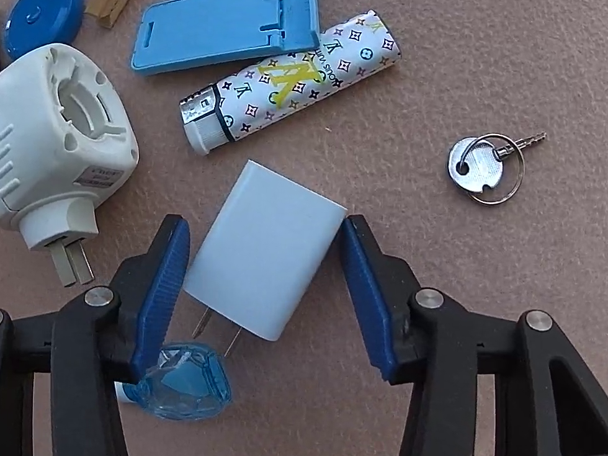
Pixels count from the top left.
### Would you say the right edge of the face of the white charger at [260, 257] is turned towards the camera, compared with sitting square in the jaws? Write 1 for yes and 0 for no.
1

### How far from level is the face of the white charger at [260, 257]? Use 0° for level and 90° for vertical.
5°

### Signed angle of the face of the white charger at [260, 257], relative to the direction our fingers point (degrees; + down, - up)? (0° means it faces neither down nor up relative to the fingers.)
-33

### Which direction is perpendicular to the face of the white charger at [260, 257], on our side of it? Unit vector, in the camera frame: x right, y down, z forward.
x=-0.04, y=-0.05, z=-1.00

